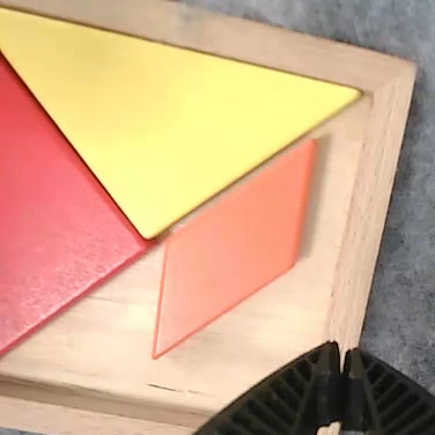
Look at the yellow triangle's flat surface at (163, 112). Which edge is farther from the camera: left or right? left
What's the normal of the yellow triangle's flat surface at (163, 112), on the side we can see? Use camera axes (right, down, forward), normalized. (-0.23, 0.04, -0.97)
